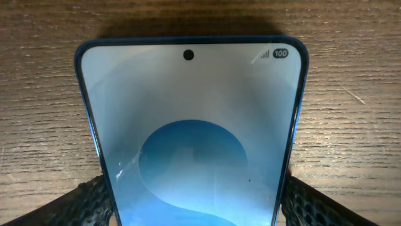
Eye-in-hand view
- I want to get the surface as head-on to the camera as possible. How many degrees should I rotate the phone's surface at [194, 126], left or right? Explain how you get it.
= Normal (right, down, forward): x=-0.01, y=0.39, z=-0.92
Result: turn it 2° right
